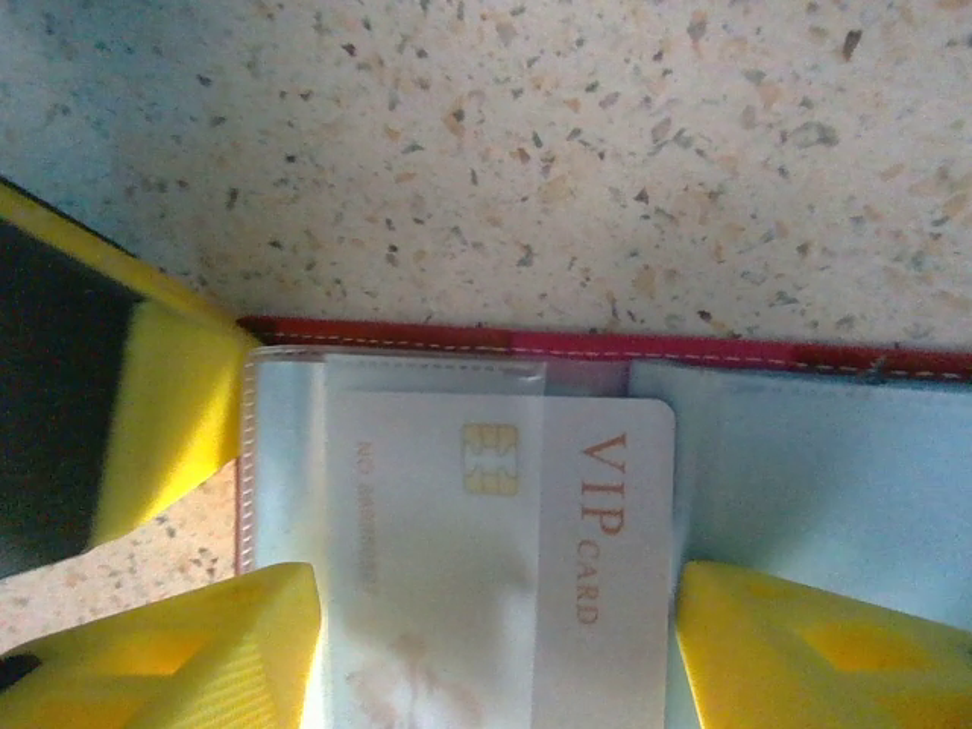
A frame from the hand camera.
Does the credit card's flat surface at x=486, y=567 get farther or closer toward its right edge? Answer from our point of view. Closer
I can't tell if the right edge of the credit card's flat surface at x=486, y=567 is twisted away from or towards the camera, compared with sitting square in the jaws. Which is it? Towards
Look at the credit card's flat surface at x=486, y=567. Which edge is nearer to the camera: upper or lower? Upper
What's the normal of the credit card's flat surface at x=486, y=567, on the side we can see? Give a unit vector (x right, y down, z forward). x=-0.22, y=0.09, z=-0.97
